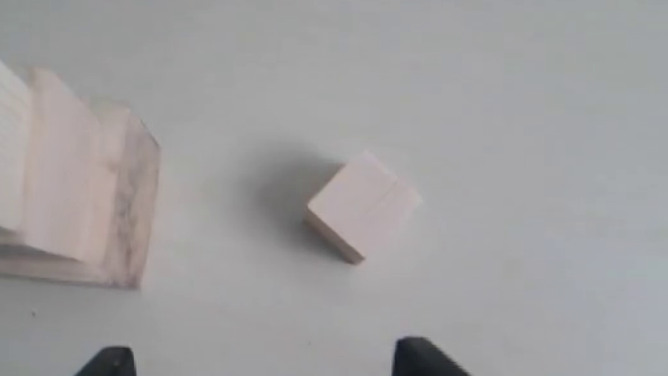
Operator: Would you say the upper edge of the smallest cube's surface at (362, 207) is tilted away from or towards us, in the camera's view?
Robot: away from us
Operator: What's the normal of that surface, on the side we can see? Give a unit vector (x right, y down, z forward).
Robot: x=0.08, y=-0.25, z=-0.96
